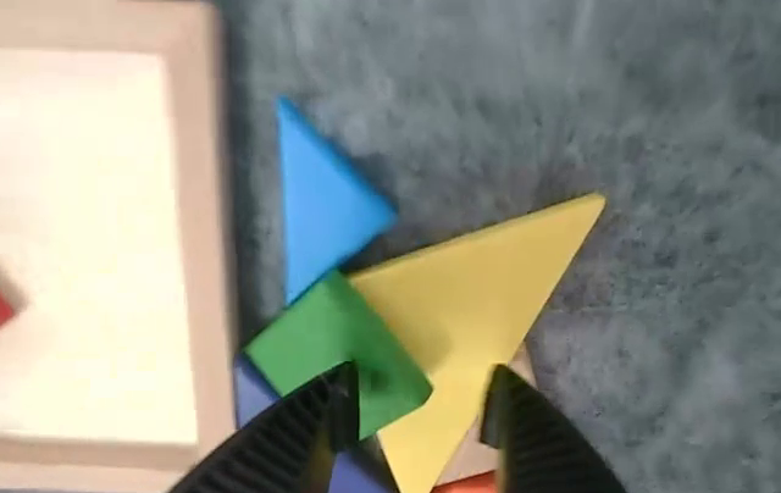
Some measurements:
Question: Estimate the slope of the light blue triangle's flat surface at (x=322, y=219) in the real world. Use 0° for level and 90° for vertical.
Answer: 4 degrees.

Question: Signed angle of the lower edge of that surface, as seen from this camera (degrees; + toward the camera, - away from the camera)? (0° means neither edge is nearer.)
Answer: -16

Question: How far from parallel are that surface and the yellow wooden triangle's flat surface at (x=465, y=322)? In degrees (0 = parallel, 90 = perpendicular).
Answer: 3 degrees.

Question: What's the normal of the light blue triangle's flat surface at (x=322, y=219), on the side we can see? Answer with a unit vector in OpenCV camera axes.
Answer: (-0.06, 0.31, -0.95)

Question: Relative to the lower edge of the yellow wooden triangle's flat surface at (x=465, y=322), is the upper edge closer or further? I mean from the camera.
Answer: Closer.

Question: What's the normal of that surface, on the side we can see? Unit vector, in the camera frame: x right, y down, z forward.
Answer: (-0.04, 0.27, -0.96)

